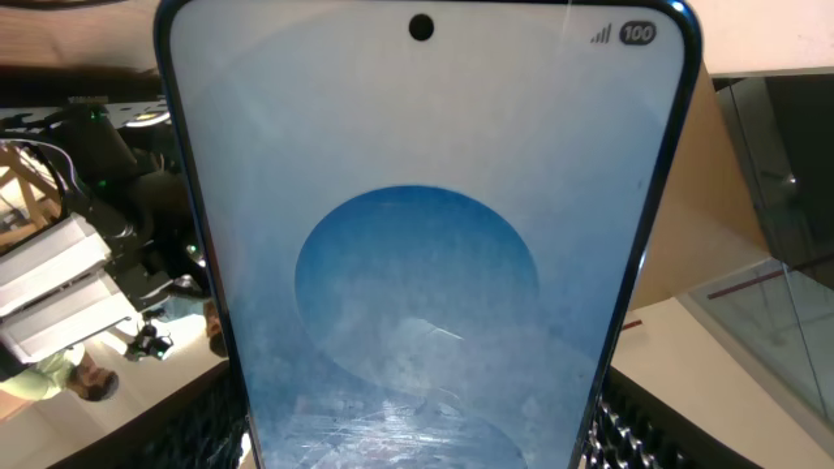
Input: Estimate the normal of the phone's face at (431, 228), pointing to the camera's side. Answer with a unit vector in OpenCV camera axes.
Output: [-0.04, 0.41, -0.91]
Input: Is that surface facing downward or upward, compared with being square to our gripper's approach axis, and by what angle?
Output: 2 deg up
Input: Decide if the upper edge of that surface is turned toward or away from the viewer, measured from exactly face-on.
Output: toward
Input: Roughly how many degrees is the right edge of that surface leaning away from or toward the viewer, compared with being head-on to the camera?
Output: 1 deg toward
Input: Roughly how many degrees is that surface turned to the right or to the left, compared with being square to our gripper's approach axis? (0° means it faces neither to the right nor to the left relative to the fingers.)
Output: 2 deg left
